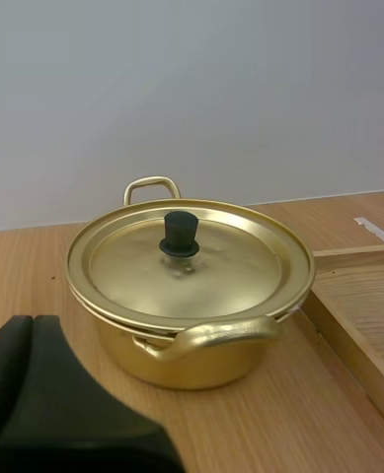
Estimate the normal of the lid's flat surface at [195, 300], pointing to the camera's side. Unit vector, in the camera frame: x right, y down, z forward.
[0.00, -0.87, -0.49]
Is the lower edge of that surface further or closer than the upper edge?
Closer.
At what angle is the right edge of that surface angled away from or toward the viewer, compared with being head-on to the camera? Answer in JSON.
{"direction": "away", "degrees": 2}
